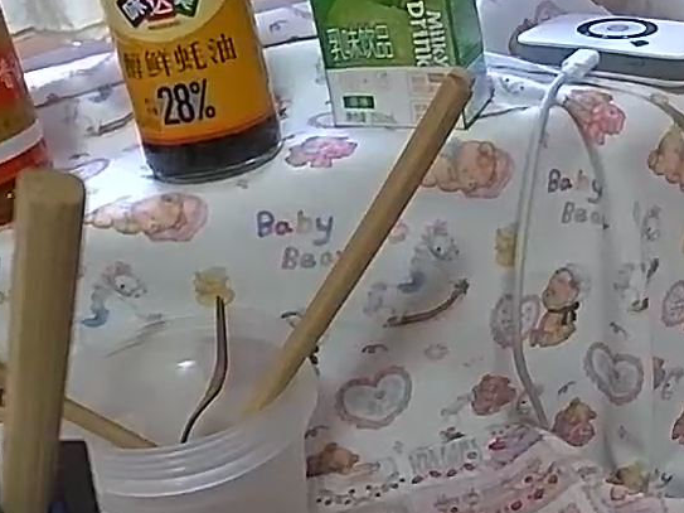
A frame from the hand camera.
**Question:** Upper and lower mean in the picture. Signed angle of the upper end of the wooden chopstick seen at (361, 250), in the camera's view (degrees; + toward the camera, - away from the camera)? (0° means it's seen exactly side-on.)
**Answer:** 29

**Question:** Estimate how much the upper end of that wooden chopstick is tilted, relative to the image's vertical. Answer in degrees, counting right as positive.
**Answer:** 32

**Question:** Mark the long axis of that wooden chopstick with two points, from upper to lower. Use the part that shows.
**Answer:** (464, 71) and (245, 423)

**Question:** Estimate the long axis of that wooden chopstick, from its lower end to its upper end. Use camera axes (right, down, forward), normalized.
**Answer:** (0.48, -0.74, -0.47)

